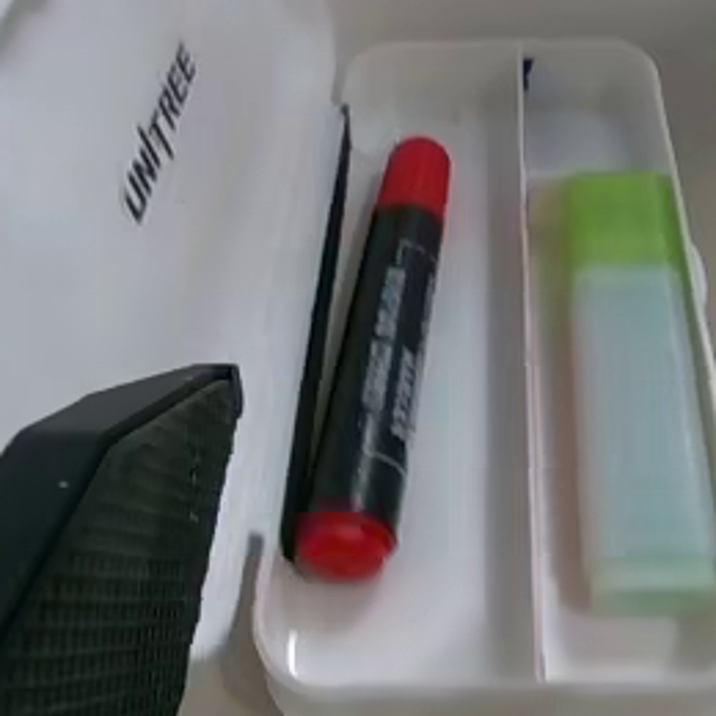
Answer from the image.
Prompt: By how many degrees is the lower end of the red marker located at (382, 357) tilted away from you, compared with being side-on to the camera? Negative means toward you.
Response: -44

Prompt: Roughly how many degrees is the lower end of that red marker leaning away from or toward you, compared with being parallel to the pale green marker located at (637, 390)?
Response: 4° toward me

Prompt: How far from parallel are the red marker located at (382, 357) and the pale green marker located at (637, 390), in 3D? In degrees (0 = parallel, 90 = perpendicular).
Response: 5°

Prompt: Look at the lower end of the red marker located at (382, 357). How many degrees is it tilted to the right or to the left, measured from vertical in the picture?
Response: 11° to the left

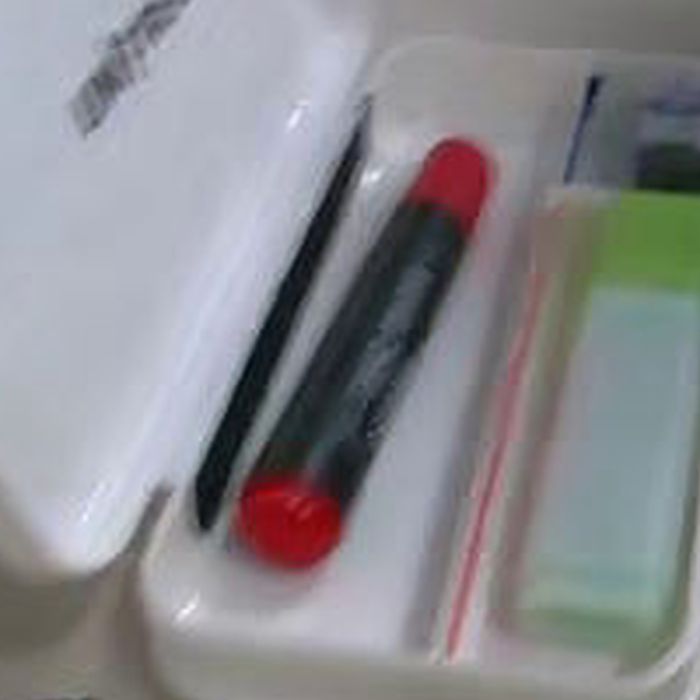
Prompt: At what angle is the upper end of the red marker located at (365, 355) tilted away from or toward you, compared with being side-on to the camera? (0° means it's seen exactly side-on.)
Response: 51° away from me

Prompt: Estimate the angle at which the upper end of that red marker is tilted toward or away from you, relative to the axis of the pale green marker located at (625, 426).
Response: 1° away from me

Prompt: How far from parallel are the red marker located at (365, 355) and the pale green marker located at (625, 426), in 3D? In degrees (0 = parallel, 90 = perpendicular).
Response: 4°

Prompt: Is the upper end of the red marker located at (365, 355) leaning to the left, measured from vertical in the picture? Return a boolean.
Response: false

